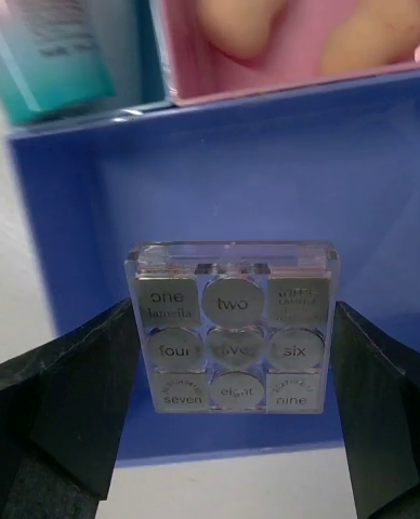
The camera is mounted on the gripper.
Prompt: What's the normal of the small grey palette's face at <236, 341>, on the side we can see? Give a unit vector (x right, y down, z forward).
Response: [-0.11, 0.51, -0.86]

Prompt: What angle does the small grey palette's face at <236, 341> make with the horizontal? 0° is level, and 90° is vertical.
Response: 18 degrees.

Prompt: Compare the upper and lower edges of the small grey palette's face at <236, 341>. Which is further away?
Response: The lower edge.

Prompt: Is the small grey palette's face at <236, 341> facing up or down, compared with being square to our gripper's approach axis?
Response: Up.

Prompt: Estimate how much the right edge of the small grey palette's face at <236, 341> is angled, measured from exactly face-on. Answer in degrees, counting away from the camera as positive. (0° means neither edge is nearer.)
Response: -4

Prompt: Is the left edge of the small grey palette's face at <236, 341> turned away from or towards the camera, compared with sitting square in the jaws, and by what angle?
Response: Away from the camera by 1 degree.

